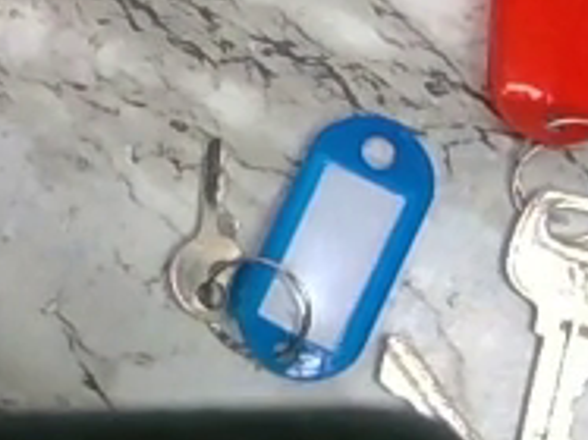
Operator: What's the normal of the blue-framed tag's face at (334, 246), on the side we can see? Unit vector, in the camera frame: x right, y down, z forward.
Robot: (0.20, -0.10, -0.97)
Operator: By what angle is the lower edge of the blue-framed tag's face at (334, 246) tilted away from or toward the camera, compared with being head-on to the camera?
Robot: Toward by 5 degrees.
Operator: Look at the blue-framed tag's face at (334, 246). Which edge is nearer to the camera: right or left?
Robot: Left.
